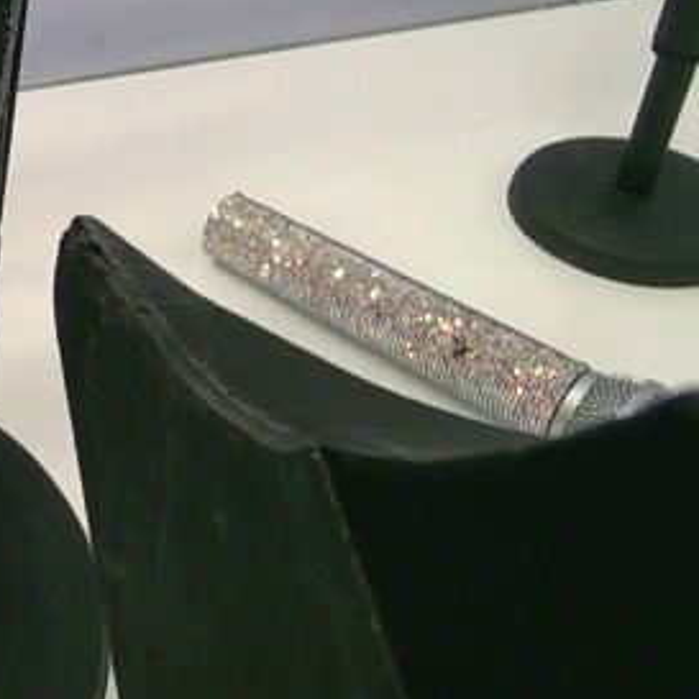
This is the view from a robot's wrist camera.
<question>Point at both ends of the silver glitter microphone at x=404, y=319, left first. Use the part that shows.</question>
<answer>x=210, y=217 and x=642, y=444</answer>
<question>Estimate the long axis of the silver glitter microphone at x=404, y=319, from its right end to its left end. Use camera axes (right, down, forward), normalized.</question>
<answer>x=-0.81, y=-0.47, z=0.34</answer>
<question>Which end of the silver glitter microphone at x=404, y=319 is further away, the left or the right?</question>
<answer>The left end</answer>
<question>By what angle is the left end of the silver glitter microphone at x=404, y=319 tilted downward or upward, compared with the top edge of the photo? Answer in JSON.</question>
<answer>{"direction": "up", "degrees": 28}</answer>
